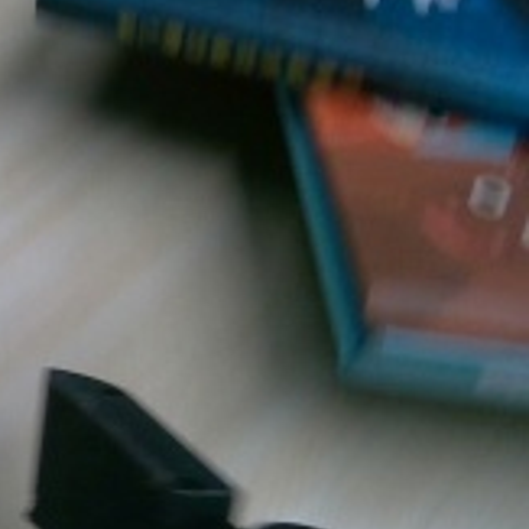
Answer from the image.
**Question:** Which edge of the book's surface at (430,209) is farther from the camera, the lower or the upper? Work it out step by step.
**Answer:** Normal (right, down, forward): [0.35, -0.67, -0.66]
Result: upper

